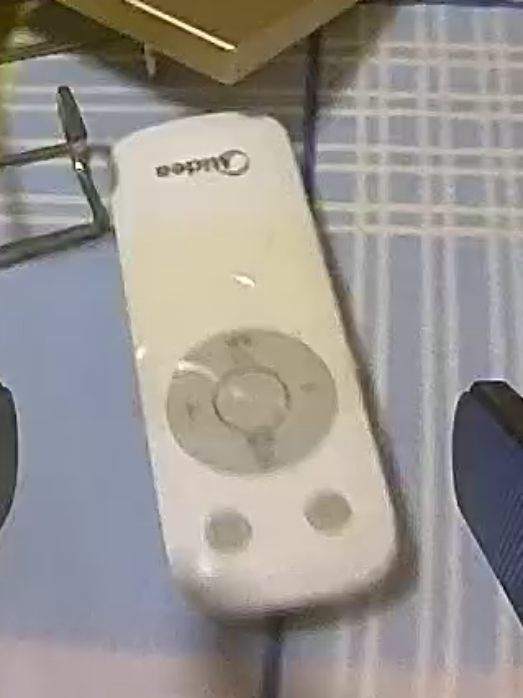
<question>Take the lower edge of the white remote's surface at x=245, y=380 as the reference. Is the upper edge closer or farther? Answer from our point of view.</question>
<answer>Farther.</answer>
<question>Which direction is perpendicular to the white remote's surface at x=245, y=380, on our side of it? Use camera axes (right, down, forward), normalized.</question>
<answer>(-0.05, -0.52, -0.85)</answer>
